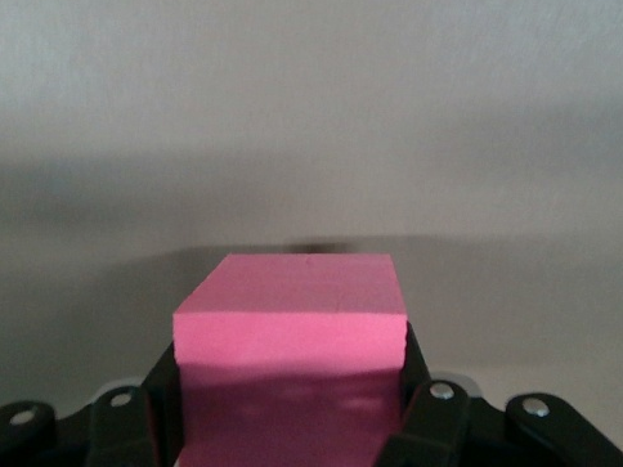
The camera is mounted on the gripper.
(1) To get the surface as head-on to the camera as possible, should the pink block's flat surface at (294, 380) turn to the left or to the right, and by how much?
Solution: turn it right by 7 deg
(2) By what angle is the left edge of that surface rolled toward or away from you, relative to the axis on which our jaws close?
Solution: away by 3 deg
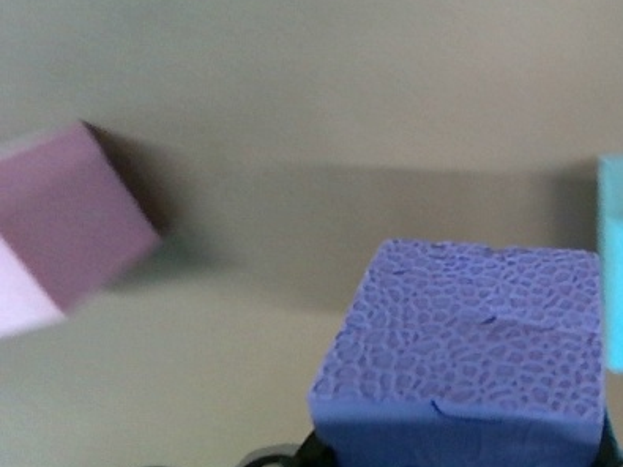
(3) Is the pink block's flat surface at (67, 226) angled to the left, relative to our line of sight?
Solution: no
